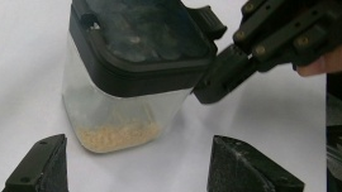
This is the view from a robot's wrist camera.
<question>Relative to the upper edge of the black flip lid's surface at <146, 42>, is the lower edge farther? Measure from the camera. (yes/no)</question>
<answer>No</answer>
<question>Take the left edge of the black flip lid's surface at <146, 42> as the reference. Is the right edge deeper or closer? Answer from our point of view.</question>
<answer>Deeper</answer>
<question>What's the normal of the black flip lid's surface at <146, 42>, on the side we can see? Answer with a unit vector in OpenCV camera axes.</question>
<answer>x=0.38, y=-0.59, z=-0.71</answer>
